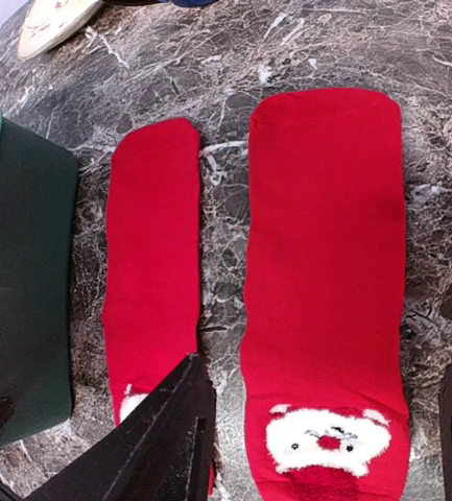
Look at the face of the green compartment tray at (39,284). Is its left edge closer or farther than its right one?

closer

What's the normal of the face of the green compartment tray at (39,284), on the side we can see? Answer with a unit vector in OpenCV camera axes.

[0.91, -0.02, -0.42]

